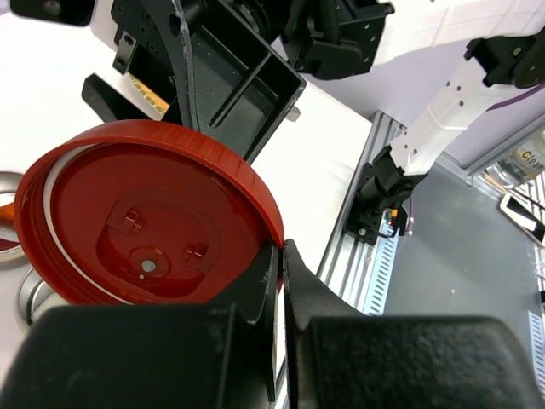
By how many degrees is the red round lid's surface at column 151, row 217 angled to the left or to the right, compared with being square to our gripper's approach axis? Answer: Left by 2 degrees.
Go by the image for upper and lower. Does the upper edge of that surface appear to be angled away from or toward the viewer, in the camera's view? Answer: Toward.
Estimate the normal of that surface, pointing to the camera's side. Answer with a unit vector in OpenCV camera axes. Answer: x=-0.07, y=0.56, z=-0.82
